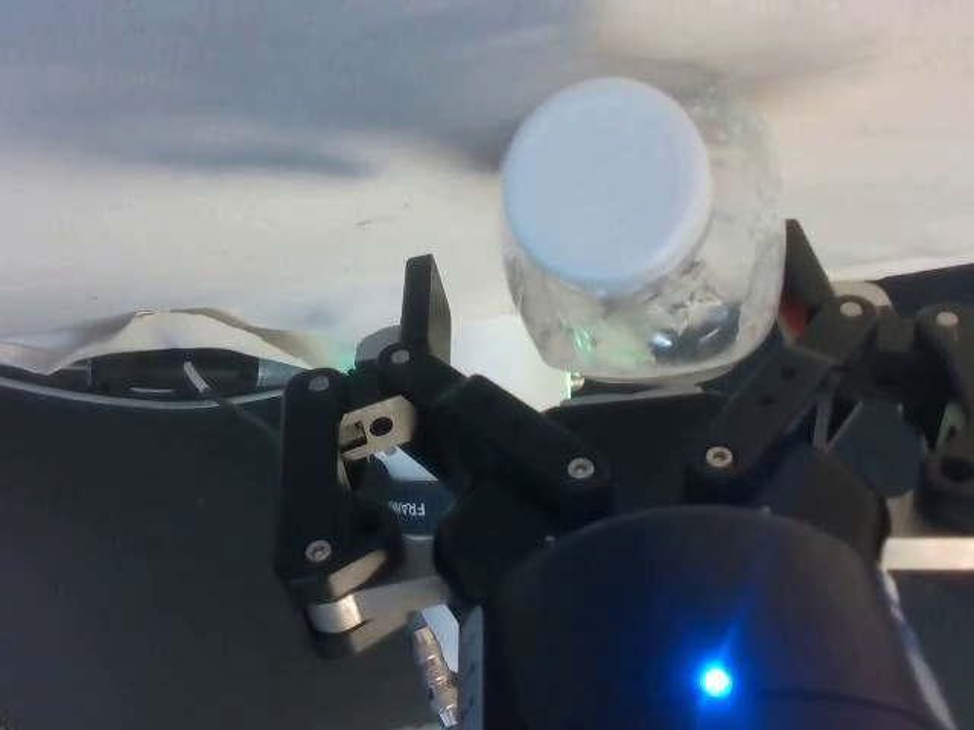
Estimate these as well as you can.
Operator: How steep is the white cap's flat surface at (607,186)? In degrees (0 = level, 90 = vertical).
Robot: 87°
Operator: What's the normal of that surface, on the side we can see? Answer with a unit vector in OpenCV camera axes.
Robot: (-0.21, -0.06, -0.98)
